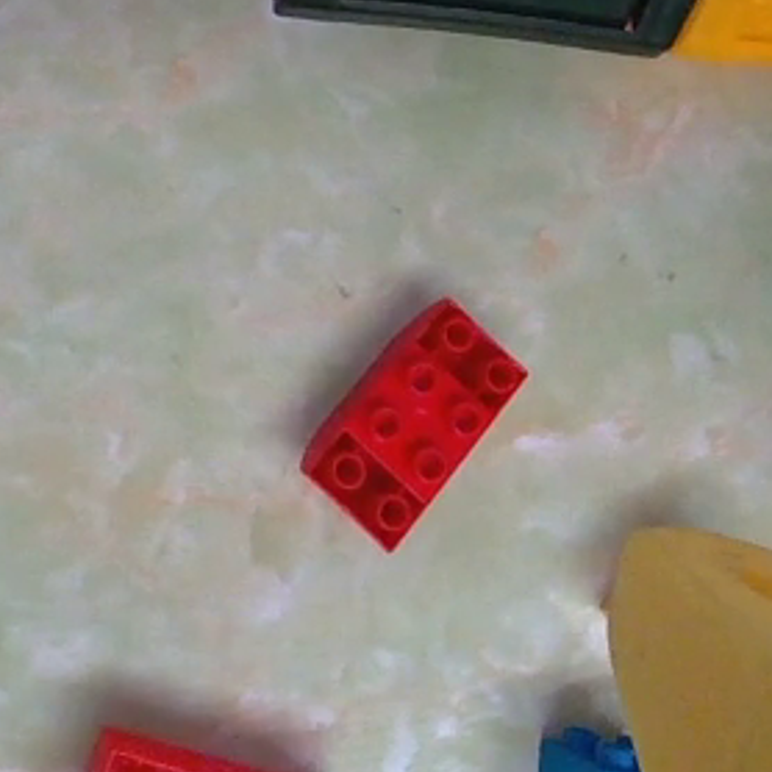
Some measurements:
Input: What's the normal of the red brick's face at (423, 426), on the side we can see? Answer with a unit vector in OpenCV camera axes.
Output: (0.36, -0.07, -0.93)
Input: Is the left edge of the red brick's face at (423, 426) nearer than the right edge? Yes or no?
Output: yes
